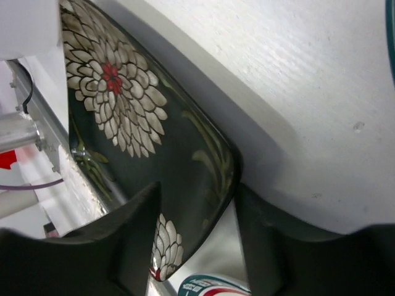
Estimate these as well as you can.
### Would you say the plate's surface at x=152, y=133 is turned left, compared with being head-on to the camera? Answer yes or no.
Yes.

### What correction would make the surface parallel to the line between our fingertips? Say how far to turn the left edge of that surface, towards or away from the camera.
Turn it towards the camera by 44°.

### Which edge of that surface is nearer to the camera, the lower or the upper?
The upper edge.

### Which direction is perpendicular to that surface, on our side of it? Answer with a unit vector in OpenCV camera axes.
(-0.69, 0.34, -0.64)

